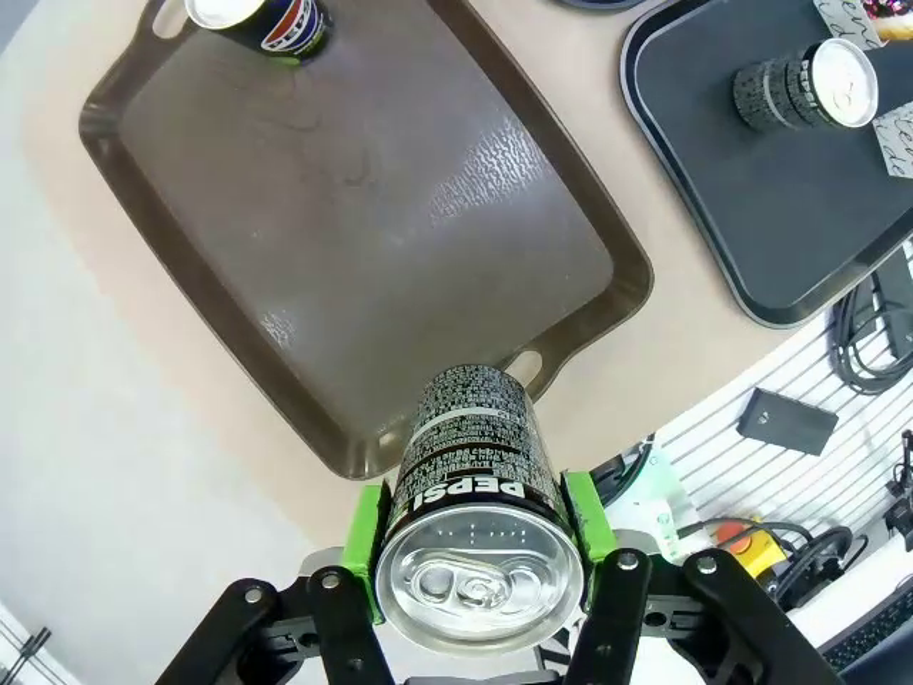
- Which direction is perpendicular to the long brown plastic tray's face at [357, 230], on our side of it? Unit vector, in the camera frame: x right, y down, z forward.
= [-0.04, 0.34, -0.94]
